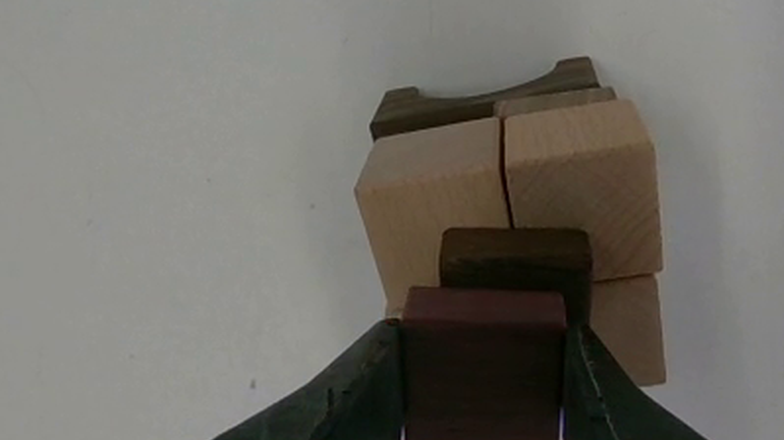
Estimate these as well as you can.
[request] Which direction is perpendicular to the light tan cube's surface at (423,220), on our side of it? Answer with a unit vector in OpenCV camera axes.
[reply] x=-0.18, y=0.36, z=-0.91
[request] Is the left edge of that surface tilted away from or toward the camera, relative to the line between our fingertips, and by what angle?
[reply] away by 1 deg
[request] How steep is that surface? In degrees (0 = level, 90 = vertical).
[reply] 5 deg
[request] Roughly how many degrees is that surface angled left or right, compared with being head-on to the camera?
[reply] left by 9 deg
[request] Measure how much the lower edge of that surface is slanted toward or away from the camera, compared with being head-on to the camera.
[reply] away by 22 deg
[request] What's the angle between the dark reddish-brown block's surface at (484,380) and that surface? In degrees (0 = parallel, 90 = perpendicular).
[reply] 6 deg
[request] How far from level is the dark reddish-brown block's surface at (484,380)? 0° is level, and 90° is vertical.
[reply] 2 deg
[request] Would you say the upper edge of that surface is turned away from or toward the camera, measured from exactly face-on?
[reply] toward
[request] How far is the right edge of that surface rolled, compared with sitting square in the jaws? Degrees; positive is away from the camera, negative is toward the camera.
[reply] 2
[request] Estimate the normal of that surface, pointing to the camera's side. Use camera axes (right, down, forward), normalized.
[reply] x=-0.11, y=0.43, z=-0.90
